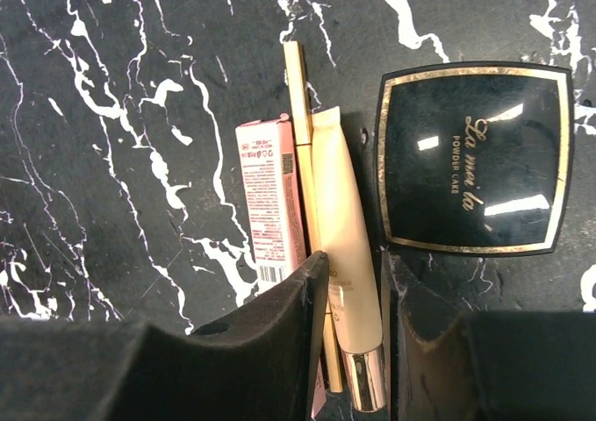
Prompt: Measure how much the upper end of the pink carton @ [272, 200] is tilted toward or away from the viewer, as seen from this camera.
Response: toward the viewer by 6°

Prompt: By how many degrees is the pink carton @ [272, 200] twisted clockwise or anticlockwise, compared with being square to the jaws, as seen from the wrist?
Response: anticlockwise by 6°

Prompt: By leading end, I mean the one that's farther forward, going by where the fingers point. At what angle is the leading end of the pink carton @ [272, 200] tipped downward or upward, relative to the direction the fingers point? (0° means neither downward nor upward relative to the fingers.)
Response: upward by 49°

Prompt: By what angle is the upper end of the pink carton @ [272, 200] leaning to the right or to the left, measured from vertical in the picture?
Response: to the left by 7°

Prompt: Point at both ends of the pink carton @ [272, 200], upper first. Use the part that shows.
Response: [262, 115] and [283, 282]

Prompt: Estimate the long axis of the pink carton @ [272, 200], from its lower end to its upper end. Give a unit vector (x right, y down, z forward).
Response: x=-0.11, y=-0.99, z=-0.13

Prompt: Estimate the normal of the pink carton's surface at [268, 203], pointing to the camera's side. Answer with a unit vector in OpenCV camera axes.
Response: x=-0.57, y=0.17, z=-0.81

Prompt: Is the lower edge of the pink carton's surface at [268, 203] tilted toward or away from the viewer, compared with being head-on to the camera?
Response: away from the viewer

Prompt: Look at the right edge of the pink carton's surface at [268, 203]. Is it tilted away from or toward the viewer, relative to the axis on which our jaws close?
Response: toward the viewer

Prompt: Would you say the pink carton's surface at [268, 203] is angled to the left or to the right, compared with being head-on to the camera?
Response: to the left

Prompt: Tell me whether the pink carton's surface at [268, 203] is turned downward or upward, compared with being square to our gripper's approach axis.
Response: upward

